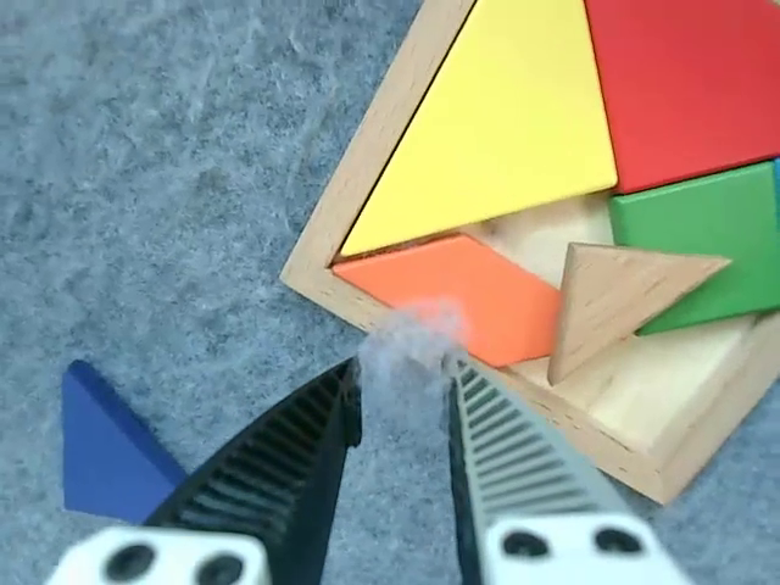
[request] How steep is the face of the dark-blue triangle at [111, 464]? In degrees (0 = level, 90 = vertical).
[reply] 2 deg
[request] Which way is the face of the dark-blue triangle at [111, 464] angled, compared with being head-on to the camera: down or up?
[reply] Down
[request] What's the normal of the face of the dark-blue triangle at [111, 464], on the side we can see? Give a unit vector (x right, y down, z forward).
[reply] x=-0.06, y=0.21, z=-0.98
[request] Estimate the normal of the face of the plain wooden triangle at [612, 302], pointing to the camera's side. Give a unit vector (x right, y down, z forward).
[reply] x=-0.10, y=0.27, z=-0.96
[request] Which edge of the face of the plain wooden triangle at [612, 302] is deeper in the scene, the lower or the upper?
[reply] Lower
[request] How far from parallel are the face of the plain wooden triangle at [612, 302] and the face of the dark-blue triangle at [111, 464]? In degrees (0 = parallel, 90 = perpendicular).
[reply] 4 deg
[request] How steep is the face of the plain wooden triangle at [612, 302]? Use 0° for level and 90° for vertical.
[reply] 3 deg
